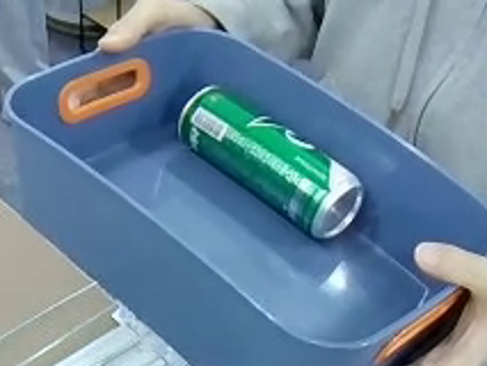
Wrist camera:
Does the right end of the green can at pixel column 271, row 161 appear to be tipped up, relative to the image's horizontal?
No

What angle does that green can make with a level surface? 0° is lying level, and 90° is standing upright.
1 degree

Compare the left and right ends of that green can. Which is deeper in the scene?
Left

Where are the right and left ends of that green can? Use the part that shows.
column 352, row 221 and column 187, row 104

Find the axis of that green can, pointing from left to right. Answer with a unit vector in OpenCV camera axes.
x=0.71, y=0.53, z=-0.46

